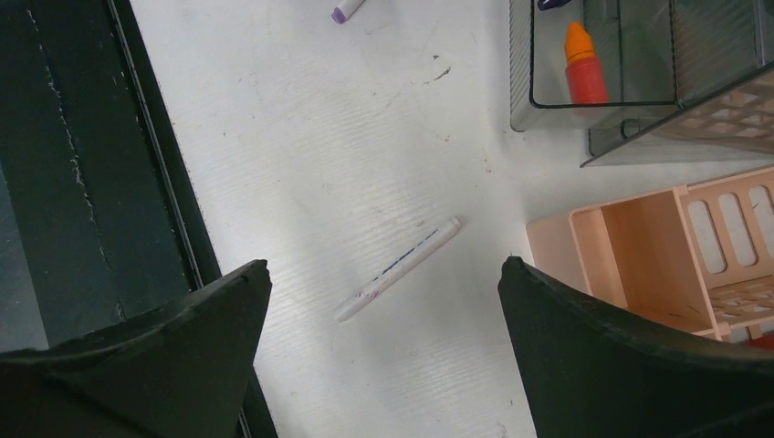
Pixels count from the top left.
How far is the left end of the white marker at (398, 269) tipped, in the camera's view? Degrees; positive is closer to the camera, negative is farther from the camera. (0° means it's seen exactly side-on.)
-4
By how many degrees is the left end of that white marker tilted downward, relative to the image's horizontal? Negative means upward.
38
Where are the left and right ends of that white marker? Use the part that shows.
(336, 318) and (458, 221)
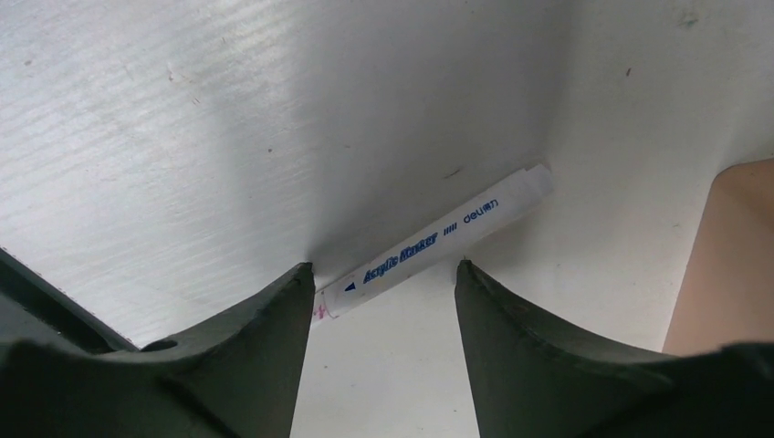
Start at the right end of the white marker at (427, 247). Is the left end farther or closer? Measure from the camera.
Farther.
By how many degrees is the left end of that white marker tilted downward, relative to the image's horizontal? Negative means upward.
30
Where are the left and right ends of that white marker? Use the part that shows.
(307, 316) and (551, 174)
